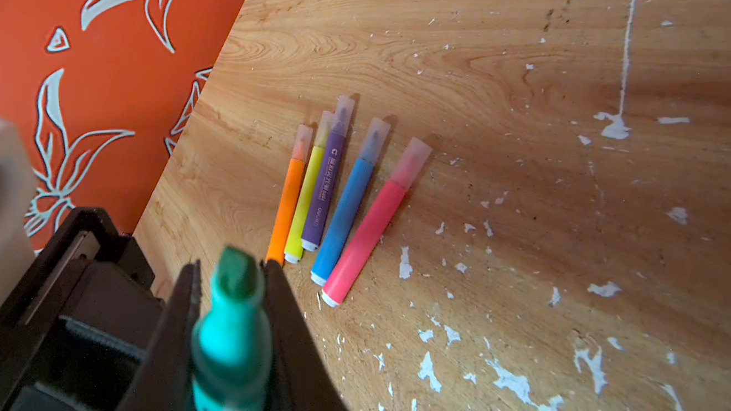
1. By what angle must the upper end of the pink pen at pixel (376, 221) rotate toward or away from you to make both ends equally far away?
turn it 9 degrees away from me
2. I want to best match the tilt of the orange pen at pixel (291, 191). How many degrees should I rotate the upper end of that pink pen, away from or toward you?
turn it 19 degrees away from me
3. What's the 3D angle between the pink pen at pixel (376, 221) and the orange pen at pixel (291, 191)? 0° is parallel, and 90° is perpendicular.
28 degrees
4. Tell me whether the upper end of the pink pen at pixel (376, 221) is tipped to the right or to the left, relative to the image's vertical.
right
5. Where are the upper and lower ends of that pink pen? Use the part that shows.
(424, 142) and (327, 303)
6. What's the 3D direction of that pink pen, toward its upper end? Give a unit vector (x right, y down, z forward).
(0.55, -0.83, -0.13)
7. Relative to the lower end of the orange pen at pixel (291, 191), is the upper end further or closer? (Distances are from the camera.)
further
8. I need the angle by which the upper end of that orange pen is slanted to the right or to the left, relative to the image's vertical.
14 degrees right
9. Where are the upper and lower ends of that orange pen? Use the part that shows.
(307, 125) and (273, 262)
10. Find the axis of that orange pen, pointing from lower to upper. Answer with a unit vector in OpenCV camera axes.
(0.22, -0.95, 0.21)
